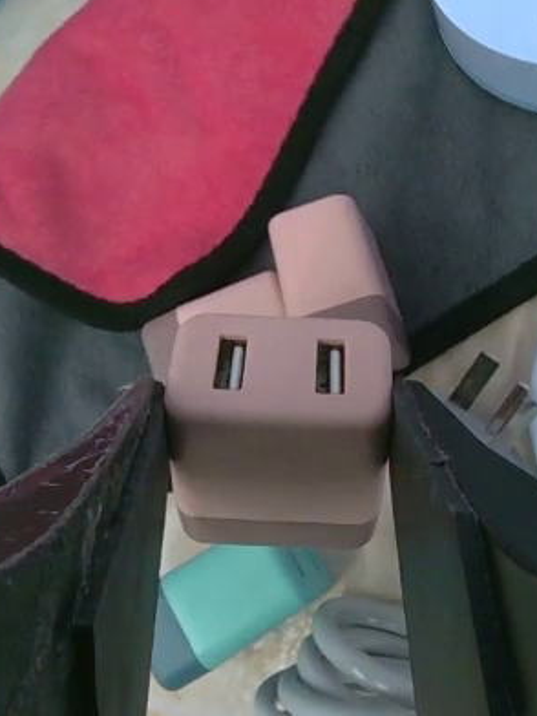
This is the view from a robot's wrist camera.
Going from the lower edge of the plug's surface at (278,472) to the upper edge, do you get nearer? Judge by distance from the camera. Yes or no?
Yes.
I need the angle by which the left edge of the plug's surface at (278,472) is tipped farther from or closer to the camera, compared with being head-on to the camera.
6 degrees farther.
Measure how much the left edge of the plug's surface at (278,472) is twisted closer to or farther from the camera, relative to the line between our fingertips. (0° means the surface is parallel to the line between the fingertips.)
2 degrees farther.
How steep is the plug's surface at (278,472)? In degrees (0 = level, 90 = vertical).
53 degrees.
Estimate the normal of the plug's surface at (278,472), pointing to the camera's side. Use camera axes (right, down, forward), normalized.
[-0.07, 0.70, -0.71]
